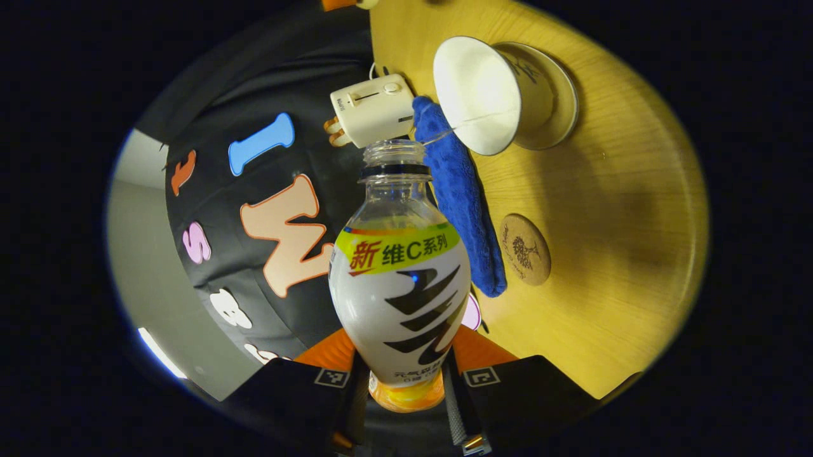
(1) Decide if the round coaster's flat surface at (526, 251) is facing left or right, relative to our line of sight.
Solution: left
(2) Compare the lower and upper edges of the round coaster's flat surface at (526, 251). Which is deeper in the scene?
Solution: the lower edge
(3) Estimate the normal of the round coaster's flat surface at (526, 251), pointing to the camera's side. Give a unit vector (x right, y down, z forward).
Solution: x=-0.92, y=0.40, z=-0.04
